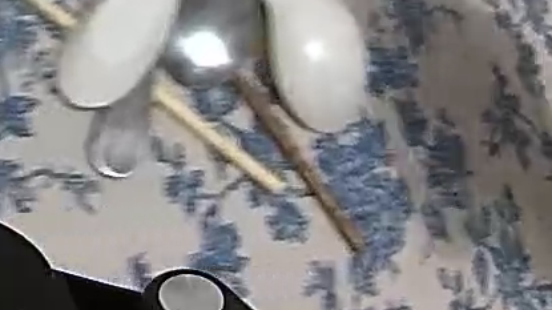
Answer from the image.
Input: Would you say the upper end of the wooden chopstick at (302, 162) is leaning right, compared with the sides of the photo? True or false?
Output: False
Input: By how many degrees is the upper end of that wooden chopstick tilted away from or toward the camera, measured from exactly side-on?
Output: 7° toward the camera
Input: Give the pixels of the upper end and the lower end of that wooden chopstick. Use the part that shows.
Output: (240, 72) and (360, 253)
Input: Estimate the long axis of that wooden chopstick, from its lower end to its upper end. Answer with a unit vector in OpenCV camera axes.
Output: [-0.59, -0.80, -0.09]
